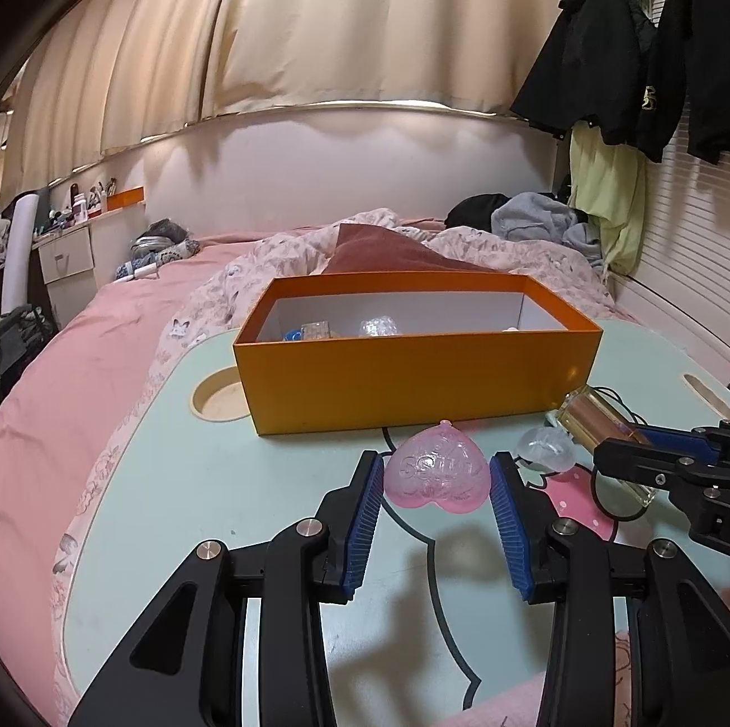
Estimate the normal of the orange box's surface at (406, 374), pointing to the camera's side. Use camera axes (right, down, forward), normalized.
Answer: (0.05, 0.53, -0.84)
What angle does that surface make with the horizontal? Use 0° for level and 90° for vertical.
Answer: 89 degrees.
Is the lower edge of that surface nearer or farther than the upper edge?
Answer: Farther.
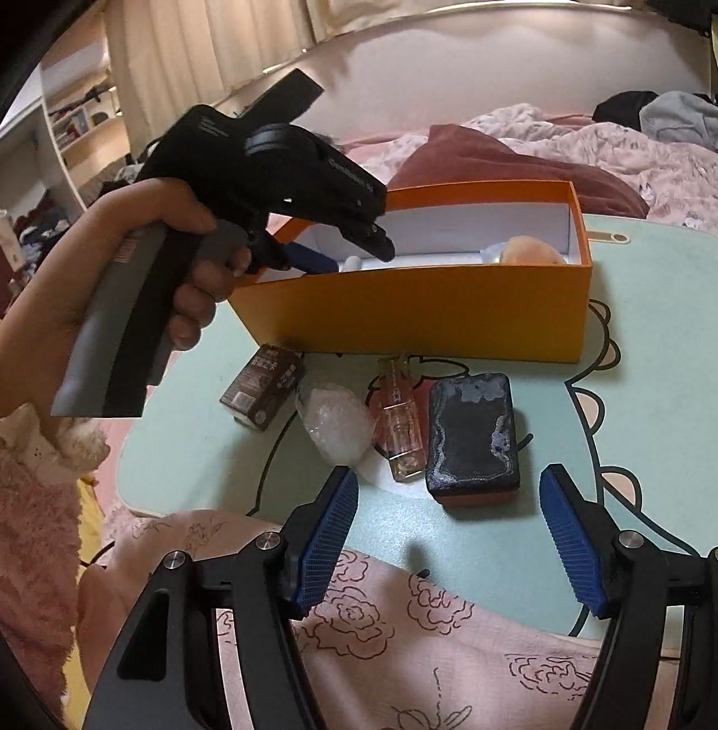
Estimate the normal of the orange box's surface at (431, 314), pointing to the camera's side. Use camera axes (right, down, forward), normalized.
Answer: (-0.35, 0.77, -0.53)
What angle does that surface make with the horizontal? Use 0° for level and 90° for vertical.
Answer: 88 degrees.
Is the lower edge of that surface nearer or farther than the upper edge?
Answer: Farther.
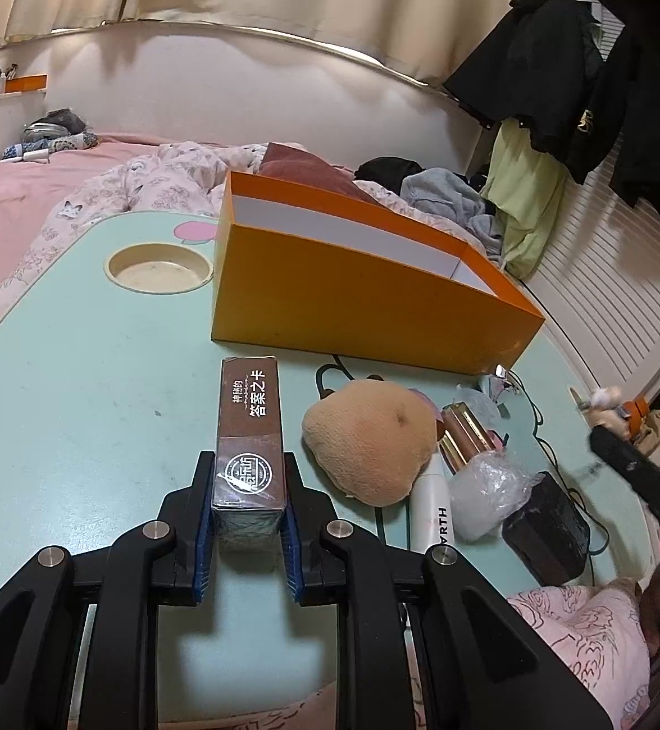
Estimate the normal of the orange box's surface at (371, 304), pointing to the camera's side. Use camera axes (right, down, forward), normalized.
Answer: (0.22, 0.72, -0.66)
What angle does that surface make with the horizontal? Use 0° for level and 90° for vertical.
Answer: 87 degrees.
